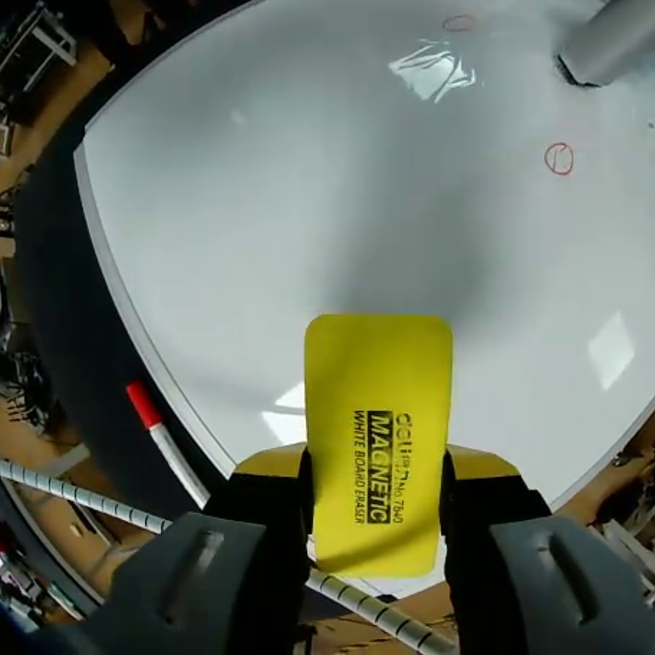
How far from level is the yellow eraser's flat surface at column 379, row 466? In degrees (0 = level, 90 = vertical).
9 deg
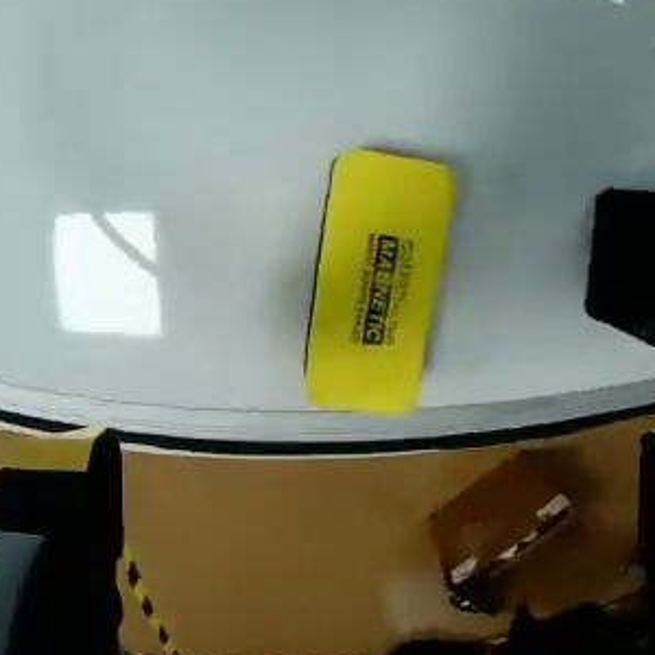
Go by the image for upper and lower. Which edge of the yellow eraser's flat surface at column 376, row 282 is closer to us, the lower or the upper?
The upper edge
